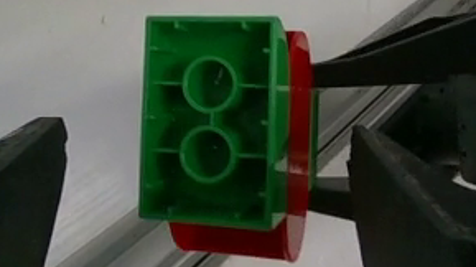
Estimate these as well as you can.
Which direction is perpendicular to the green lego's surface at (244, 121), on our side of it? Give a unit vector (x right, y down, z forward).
(-0.17, 0.16, -0.97)
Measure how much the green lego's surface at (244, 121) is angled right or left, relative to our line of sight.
9° left
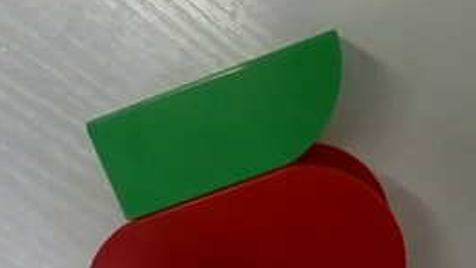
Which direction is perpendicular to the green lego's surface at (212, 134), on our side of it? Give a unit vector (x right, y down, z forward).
(-0.08, 0.03, -1.00)
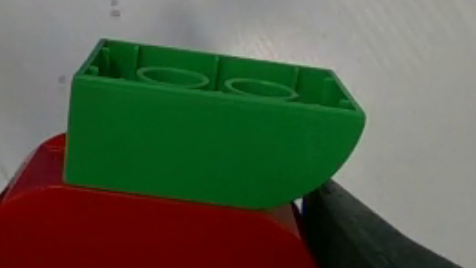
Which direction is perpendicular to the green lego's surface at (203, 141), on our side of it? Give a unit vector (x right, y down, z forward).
(0.05, 0.41, -0.91)
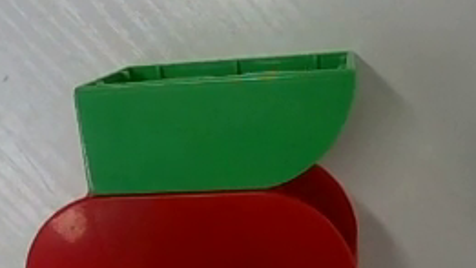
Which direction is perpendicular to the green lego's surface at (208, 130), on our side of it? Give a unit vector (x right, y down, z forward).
(-0.14, 0.27, -0.95)
